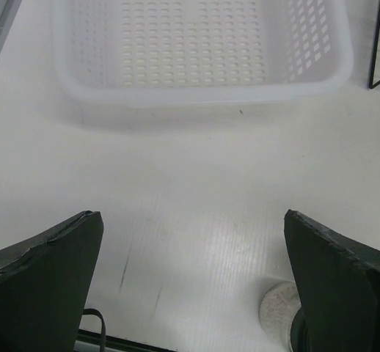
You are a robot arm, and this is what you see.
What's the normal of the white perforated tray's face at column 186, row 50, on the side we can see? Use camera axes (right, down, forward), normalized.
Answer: [0.06, -0.21, -0.98]
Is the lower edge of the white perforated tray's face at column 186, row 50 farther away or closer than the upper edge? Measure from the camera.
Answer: Closer.
